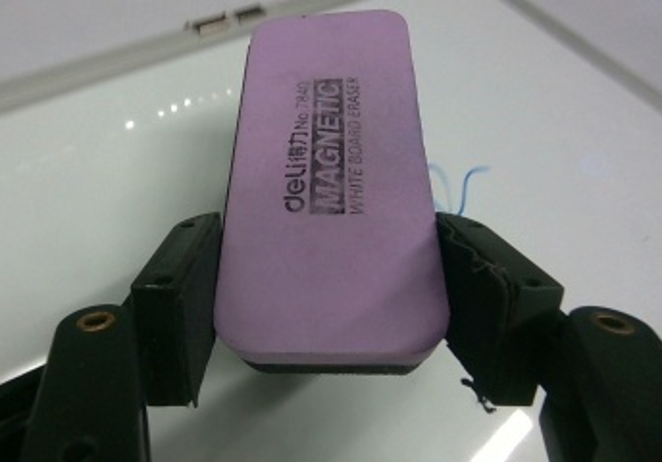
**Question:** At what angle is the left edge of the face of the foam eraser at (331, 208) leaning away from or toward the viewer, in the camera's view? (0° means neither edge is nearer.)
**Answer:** toward by 1 degree

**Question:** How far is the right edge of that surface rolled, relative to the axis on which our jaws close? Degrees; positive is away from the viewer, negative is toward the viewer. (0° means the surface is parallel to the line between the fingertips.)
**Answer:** -4

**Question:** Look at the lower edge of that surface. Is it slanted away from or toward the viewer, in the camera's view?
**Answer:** toward

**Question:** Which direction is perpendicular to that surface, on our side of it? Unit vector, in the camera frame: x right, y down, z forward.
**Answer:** (0.02, -0.44, -0.90)

